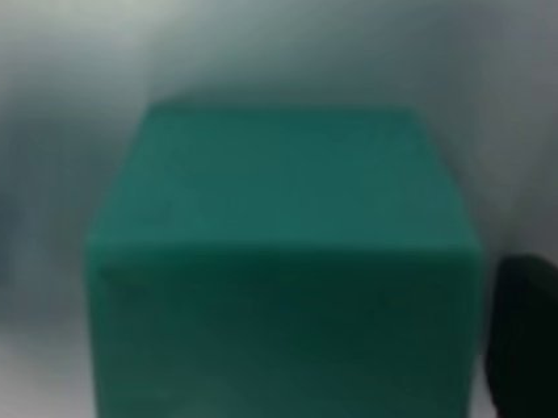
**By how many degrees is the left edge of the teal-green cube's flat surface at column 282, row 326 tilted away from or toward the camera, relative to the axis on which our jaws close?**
Away from the camera by 6 degrees.

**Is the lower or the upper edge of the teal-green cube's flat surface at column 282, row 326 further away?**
The lower edge.

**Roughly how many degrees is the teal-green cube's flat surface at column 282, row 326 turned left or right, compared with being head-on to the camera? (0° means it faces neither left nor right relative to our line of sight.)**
0 degrees.

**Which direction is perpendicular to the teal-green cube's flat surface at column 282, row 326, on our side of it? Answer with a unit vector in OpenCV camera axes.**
(0.01, 0.41, -0.91)

